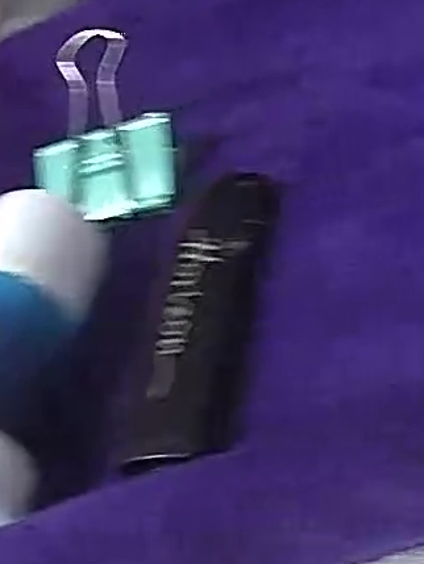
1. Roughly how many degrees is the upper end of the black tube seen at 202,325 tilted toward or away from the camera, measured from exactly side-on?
38° away.
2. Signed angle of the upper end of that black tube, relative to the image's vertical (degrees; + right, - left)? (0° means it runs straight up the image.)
12
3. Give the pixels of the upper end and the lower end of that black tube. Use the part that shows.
243,169 and 174,484
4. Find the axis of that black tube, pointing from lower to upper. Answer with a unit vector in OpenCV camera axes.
[0.17, -0.75, 0.64]
